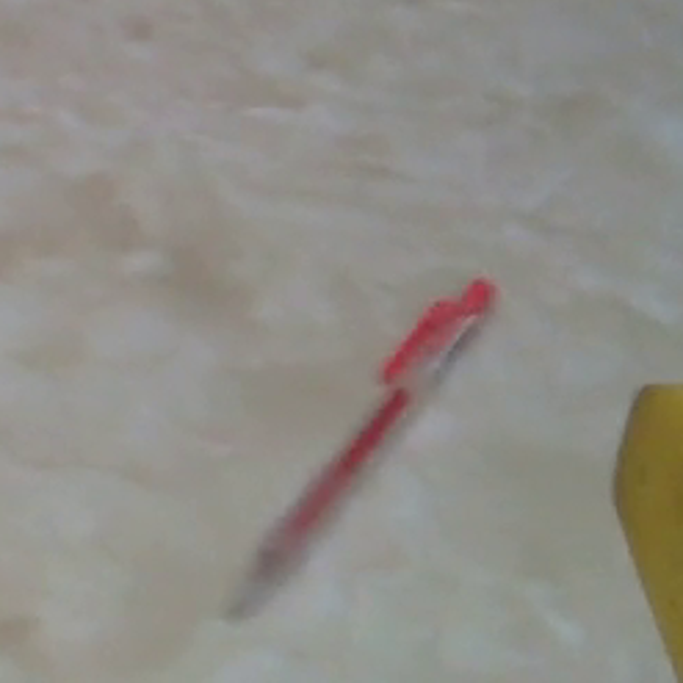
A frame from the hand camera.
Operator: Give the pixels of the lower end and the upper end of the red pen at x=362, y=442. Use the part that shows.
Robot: x=236, y=615 and x=482, y=277
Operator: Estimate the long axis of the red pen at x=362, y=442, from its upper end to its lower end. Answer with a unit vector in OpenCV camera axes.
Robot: x=-0.53, y=0.65, z=-0.53
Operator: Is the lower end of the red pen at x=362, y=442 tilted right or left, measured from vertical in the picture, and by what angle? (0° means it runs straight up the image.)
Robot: left by 36°
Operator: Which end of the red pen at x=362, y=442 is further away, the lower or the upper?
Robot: upper
